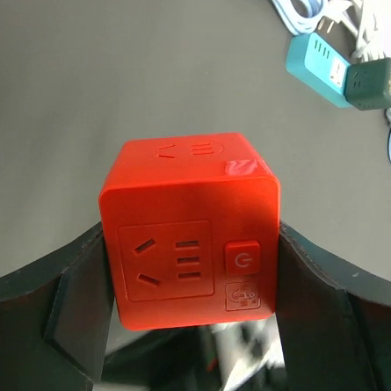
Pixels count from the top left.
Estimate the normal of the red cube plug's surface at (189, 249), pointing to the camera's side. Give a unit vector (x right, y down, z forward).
(0.06, 0.38, -0.92)
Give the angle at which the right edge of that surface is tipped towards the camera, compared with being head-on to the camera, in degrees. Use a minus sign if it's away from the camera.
-3
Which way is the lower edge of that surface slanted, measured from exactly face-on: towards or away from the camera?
Away.
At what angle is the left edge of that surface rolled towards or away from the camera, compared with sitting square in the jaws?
Towards by 4°.
